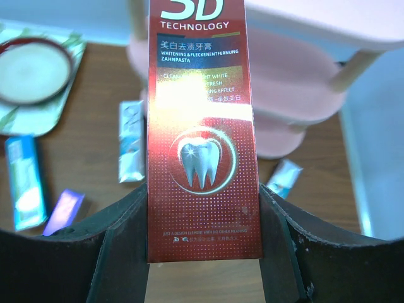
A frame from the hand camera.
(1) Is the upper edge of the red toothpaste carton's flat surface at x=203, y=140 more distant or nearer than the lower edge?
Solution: More distant
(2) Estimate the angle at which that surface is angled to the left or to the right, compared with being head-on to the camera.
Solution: 0 deg
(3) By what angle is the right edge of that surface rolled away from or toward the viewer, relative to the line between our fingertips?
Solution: Away from the viewer by 1 deg
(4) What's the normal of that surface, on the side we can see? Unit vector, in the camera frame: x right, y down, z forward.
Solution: [0.00, -0.22, -0.98]
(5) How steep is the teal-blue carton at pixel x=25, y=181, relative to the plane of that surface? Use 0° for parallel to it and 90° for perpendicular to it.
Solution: 7 deg
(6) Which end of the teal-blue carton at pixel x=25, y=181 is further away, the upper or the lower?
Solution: The upper end
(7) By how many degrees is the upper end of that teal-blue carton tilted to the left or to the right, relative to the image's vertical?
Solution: To the left by 9 deg
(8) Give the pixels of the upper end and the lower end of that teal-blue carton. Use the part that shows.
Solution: x=18, y=135 and x=32, y=227
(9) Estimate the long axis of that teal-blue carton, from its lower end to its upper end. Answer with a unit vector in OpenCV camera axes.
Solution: [-0.36, -0.88, 0.33]
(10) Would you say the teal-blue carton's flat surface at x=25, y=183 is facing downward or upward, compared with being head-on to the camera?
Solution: Upward
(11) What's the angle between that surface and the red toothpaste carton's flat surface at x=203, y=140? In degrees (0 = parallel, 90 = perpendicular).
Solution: 12 deg
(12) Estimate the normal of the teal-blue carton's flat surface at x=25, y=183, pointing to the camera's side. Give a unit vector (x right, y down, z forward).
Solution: [0.10, -0.38, -0.92]
